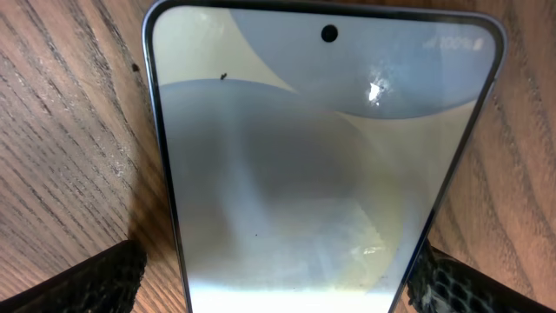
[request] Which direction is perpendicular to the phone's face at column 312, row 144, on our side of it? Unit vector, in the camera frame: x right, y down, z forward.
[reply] [0.01, 0.49, -0.87]
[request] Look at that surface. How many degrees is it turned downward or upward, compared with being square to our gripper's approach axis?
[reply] down by 3 deg
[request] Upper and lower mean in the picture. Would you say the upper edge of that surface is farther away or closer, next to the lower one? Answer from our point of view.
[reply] closer
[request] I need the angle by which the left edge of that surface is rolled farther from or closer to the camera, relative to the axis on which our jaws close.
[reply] closer by 1 deg
